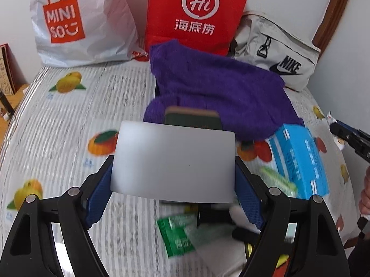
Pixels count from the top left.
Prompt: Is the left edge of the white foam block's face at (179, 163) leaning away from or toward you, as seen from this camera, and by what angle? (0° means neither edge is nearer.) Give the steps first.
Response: Normal (right, down, forward): [0.13, -0.27, -0.95]
Result: 6° toward

